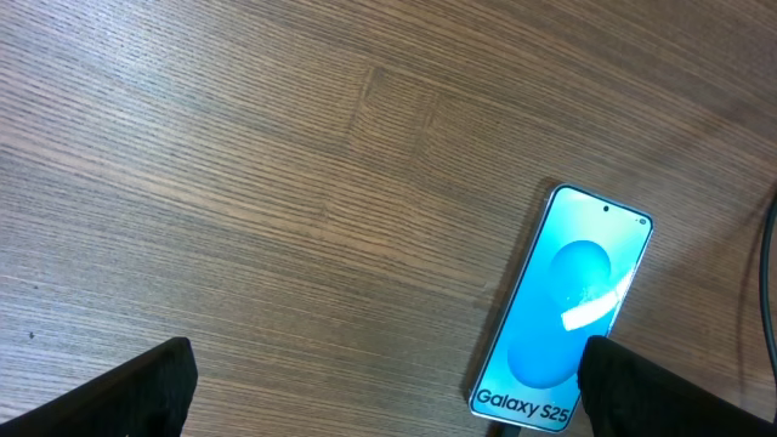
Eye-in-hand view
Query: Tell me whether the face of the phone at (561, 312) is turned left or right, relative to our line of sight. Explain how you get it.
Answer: Normal (right, down, forward): (0.14, 0.15, -0.98)
Result: right
